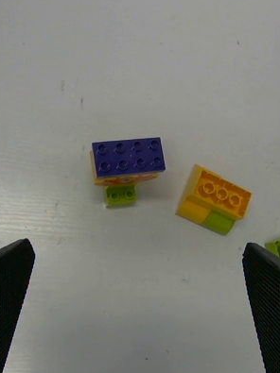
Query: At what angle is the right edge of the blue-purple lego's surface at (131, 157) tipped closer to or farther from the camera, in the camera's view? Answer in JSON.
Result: {"direction": "farther", "degrees": 12}
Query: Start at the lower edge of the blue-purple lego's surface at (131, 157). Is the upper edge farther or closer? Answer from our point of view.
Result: farther
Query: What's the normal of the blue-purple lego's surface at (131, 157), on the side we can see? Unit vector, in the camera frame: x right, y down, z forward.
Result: [0.22, -0.17, -0.96]
